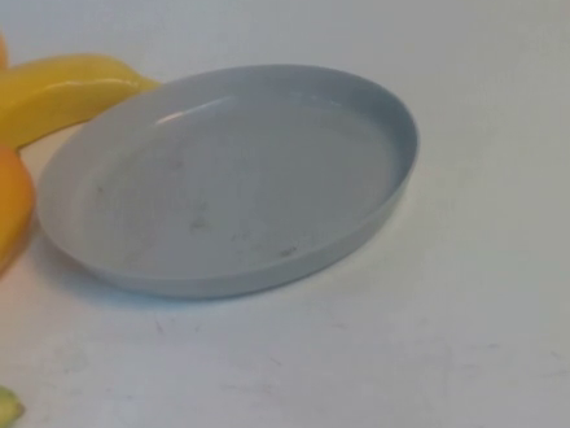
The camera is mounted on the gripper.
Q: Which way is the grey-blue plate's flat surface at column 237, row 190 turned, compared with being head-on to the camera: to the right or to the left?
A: to the left
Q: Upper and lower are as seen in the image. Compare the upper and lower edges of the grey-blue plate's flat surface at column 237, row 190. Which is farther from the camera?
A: the upper edge
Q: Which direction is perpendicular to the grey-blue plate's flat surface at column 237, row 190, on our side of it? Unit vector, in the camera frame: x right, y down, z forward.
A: (-0.15, -0.80, -0.59)
